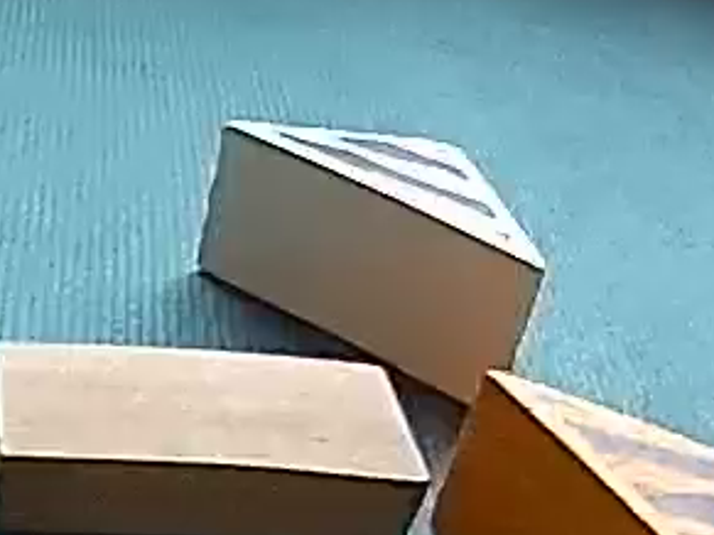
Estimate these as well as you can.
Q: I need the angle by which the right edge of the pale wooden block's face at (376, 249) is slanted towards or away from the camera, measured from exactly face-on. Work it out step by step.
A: Normal (right, down, forward): [-0.44, 0.31, -0.84]
Result: Towards by 27°
